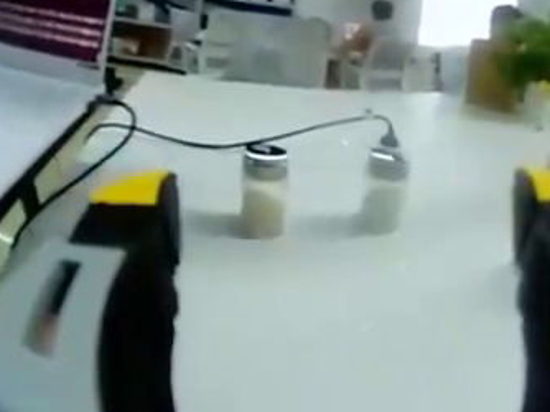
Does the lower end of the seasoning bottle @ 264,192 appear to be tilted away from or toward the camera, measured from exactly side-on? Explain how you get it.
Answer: Ends: lower 262,239; upper 266,144
Axis, upper to lower (right, down, forward): (-0.06, 0.88, 0.47)
Result: Away
